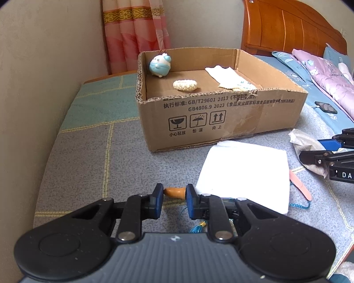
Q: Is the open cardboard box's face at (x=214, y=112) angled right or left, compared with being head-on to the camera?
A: right
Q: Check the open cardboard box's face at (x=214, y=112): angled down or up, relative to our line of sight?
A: down
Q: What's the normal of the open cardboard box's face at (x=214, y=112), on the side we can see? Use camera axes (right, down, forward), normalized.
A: [0.21, 0.69, -0.69]
